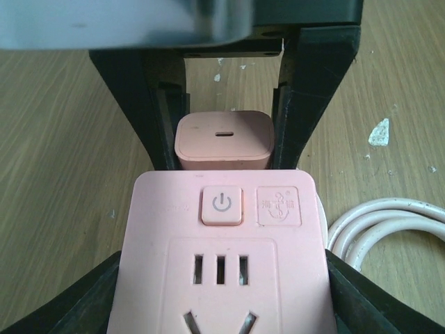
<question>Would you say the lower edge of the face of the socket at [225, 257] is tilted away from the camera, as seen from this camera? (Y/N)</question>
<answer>N</answer>
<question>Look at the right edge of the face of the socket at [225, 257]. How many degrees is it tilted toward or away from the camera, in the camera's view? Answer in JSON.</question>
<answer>{"direction": "toward", "degrees": 2}</answer>
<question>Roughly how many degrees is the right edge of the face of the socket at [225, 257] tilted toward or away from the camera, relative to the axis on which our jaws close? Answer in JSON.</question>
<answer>{"direction": "toward", "degrees": 2}</answer>
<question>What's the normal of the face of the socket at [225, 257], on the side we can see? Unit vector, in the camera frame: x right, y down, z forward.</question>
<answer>(-0.05, -0.50, -0.86)</answer>
